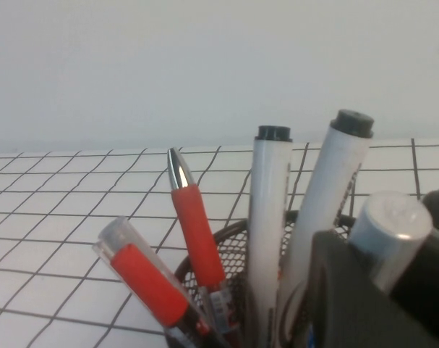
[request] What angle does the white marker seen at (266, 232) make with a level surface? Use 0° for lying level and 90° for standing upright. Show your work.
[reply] Ends: upper (272, 126); lower (261, 346)
Axis, lower to upper (right, down, forward): [0.04, -1.00, -0.09]
Up: [-0.19, -0.85, -0.49]
Result: 62 degrees.
